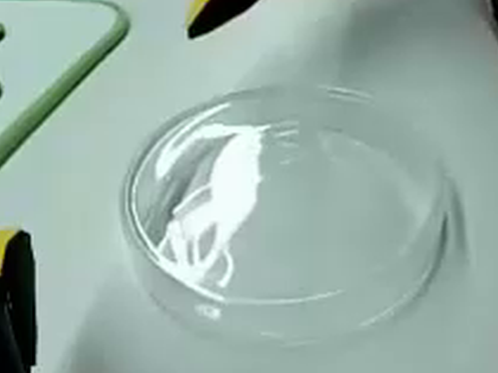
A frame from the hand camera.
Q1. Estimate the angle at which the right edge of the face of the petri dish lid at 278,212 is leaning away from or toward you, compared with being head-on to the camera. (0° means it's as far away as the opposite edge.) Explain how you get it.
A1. Normal (right, down, forward): (-0.10, -0.72, -0.68)
Result: toward me by 5 deg

